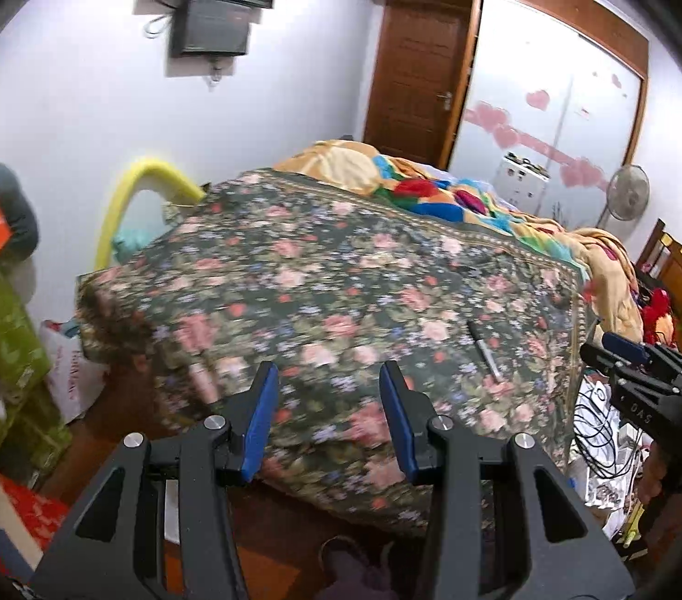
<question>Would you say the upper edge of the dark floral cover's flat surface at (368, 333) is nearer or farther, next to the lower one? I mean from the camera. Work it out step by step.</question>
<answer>Normal (right, down, forward): (0.15, -0.71, -0.69)
Result: farther</answer>
